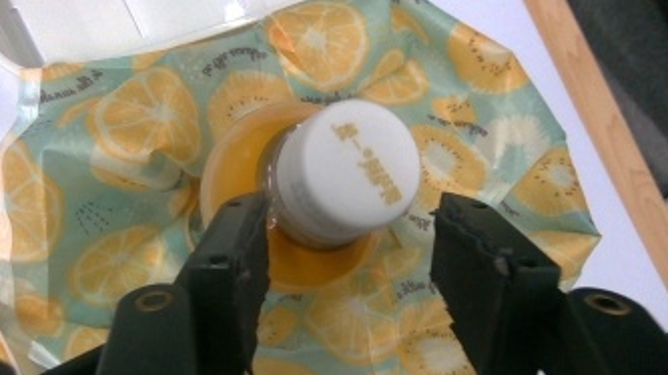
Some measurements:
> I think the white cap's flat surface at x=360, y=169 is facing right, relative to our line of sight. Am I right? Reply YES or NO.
YES
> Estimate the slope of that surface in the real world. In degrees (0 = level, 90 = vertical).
6°
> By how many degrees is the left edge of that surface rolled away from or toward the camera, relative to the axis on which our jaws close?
toward the camera by 11°
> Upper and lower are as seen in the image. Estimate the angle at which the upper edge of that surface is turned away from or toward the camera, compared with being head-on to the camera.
away from the camera by 10°
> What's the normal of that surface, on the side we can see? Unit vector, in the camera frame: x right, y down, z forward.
x=0.26, y=-0.13, z=-0.96
